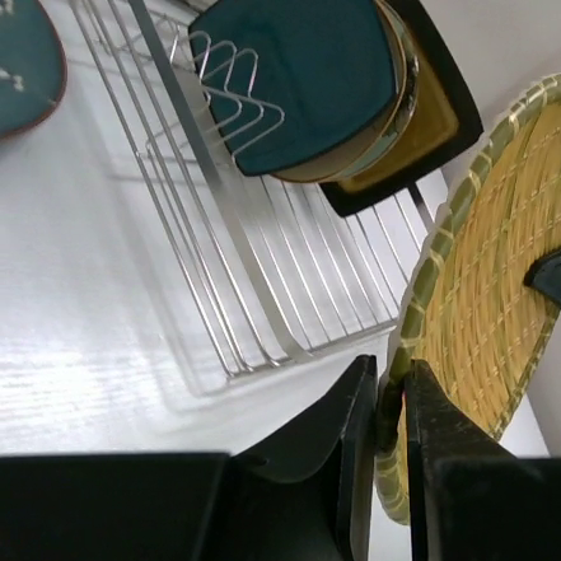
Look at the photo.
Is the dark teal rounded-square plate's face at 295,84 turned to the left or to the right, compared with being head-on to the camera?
left
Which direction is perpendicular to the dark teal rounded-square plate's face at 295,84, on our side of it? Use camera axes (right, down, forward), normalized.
[-0.45, -0.01, -0.89]
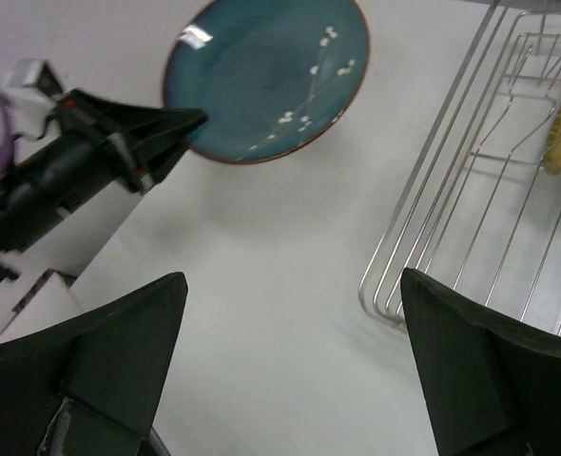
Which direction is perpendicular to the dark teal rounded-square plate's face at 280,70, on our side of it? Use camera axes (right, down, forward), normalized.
[-0.49, -0.15, -0.86]
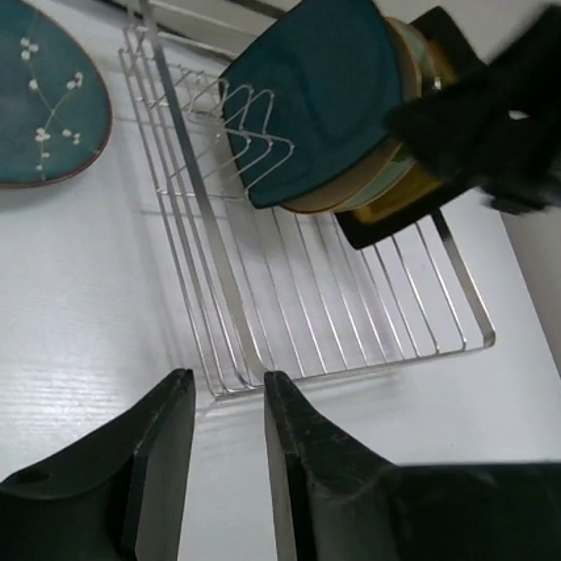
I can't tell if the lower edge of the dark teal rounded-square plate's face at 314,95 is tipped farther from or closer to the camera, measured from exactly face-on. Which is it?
closer
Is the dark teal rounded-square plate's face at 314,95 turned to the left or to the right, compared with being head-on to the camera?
left
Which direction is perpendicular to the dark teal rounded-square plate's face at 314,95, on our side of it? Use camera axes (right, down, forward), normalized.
[-0.55, -0.10, -0.83]
